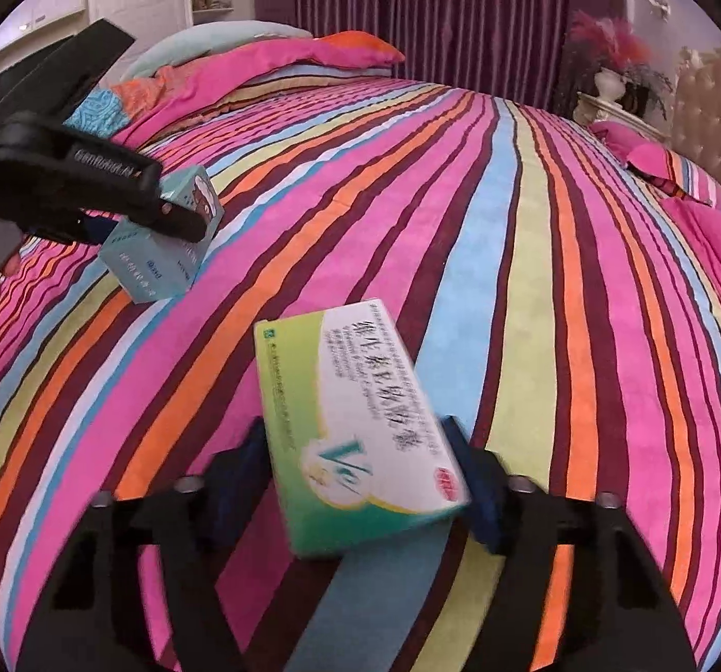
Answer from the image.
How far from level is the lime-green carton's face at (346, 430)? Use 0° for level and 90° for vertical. 0 degrees
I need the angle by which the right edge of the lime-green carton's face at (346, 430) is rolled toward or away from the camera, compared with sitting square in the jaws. 0 degrees
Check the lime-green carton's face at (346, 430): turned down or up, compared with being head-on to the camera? Up
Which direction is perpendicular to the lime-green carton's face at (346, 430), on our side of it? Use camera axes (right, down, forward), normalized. (0.01, -0.61, -0.79)
